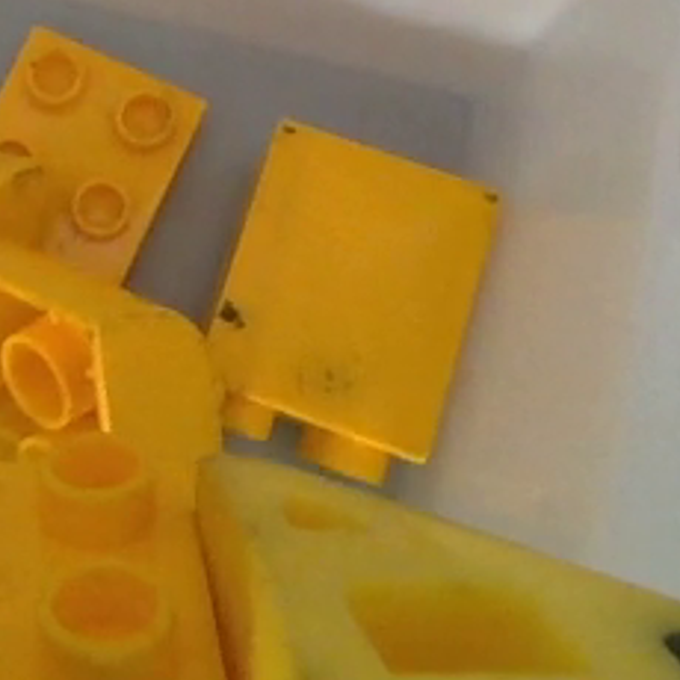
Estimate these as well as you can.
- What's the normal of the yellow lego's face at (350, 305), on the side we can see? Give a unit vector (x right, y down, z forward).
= [0.22, -0.02, -0.97]
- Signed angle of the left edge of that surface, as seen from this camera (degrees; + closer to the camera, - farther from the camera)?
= 13
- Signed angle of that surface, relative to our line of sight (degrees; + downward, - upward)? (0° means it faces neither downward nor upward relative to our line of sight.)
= -3
